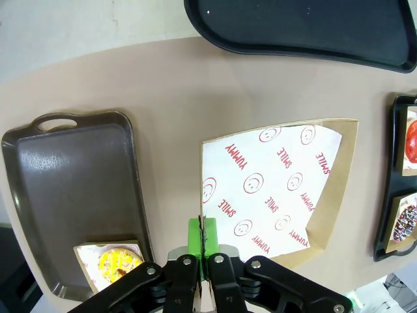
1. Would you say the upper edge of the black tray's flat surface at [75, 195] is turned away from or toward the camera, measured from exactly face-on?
Toward.
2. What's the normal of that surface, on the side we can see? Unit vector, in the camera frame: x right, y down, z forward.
[0.04, 0.20, -0.98]
